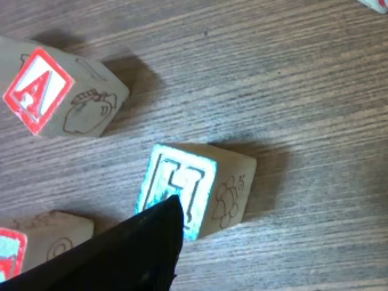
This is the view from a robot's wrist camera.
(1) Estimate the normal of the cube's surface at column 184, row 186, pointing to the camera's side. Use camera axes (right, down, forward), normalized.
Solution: [-0.61, -0.03, -0.79]
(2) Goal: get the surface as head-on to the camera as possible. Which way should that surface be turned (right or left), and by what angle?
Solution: turn it 39 degrees right
